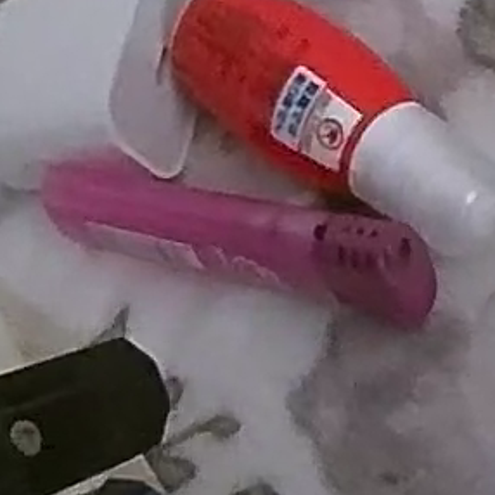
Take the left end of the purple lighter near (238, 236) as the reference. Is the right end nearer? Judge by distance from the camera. yes
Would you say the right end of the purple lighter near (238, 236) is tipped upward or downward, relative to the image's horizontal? downward
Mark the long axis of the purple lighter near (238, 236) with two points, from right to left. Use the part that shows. (440, 280) and (38, 190)
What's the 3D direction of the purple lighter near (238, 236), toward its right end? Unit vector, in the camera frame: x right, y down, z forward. (0.80, 0.18, -0.58)
